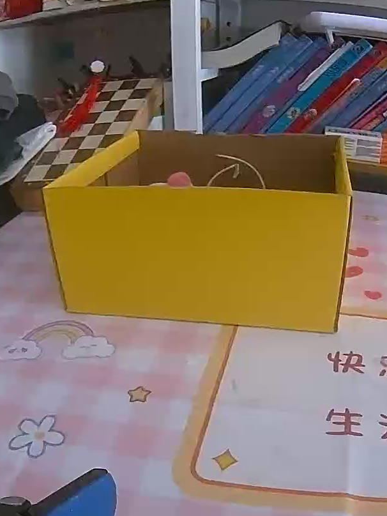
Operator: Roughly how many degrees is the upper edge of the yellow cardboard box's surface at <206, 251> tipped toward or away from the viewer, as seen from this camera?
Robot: toward by 27 degrees
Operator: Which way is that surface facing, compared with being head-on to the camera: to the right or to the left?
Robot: left
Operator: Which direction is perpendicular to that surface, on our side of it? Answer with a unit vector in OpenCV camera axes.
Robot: x=-0.24, y=0.46, z=-0.86
